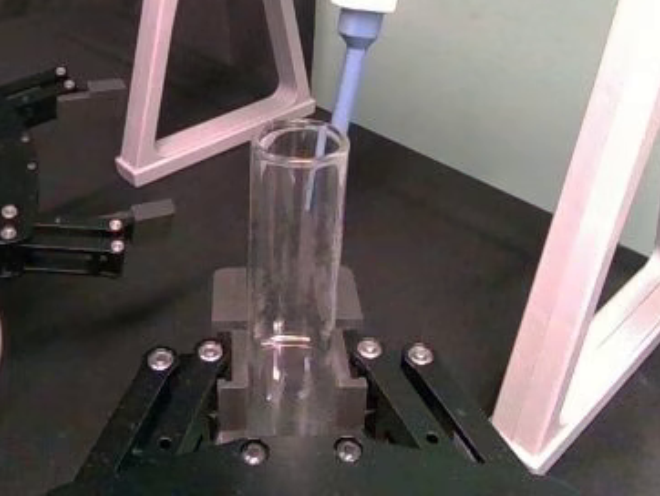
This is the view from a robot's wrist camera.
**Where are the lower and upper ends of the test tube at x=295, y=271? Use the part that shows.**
x=289, y=440 and x=300, y=119

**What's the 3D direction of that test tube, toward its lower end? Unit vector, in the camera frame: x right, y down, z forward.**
[-0.06, 0.89, 0.46]

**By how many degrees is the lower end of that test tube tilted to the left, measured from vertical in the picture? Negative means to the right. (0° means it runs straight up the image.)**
2

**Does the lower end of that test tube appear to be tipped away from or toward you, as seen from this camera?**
Away from me

